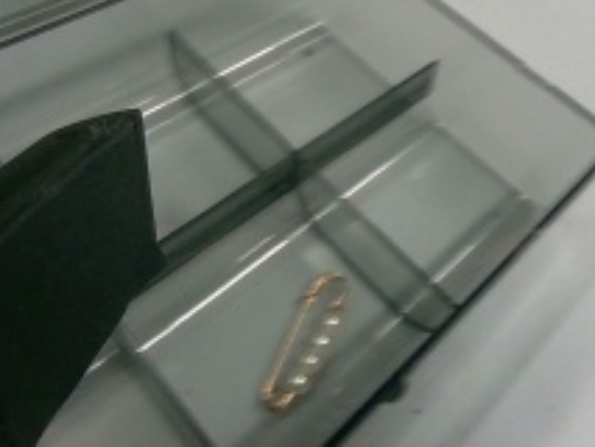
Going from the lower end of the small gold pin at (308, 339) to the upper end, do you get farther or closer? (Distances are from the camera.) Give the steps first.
Ends: upper (340, 273); lower (273, 411)
Axis, lower to upper (right, down, forward): (0.44, -0.78, 0.45)
Result: Farther
